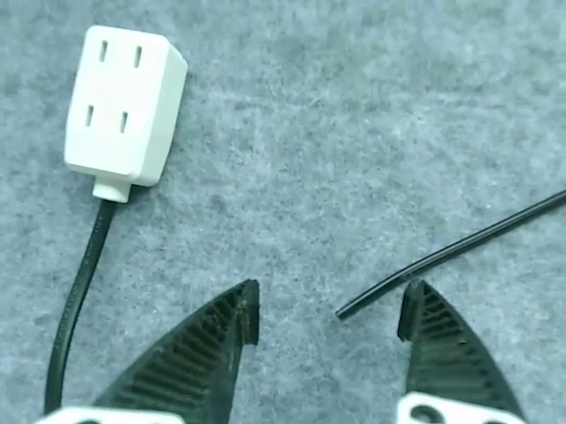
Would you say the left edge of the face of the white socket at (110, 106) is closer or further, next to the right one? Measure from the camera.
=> further
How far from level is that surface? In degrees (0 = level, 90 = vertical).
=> 2°
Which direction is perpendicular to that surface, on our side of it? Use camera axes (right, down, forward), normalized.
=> (-0.10, -0.07, -0.99)
